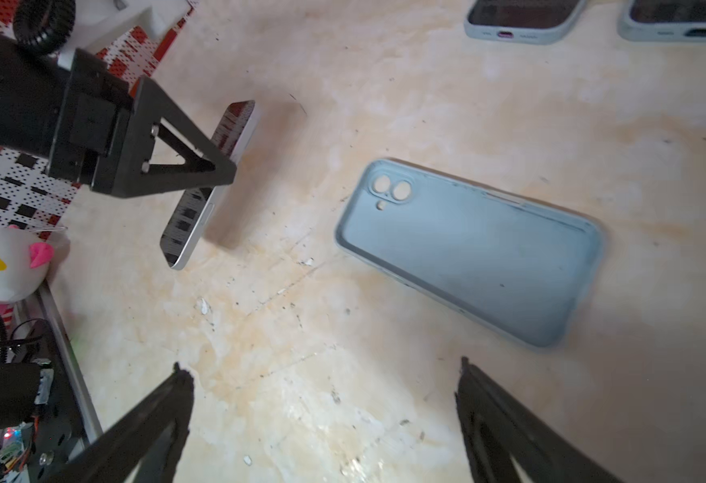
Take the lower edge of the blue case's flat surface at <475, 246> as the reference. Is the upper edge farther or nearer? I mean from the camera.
Farther.

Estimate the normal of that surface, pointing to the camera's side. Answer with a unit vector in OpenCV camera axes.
x=-0.34, y=-0.31, z=-0.89

